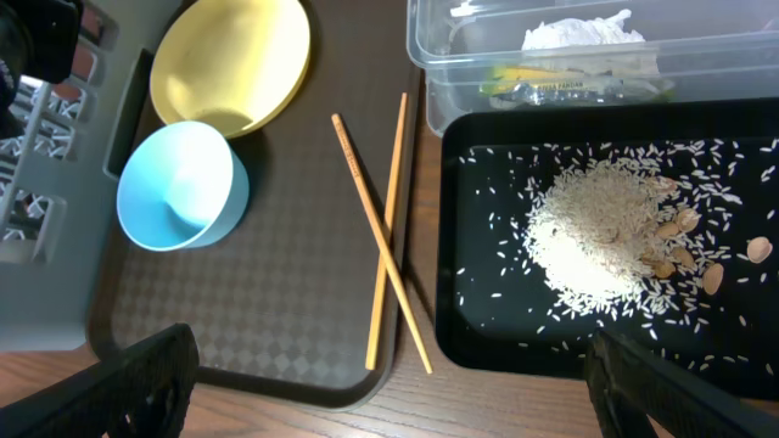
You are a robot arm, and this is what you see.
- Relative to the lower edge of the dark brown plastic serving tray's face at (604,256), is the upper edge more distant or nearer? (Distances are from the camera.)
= More distant
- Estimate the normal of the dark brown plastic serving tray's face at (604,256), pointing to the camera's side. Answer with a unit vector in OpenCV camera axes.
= [-0.23, -0.24, -0.94]
